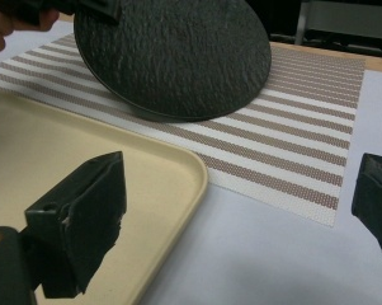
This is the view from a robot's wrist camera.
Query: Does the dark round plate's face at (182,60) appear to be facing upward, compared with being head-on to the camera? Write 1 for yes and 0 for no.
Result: 1
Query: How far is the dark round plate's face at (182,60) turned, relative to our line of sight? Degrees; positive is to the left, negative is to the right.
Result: -11
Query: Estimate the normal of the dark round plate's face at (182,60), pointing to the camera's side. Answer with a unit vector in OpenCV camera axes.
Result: [0.17, -0.36, -0.92]
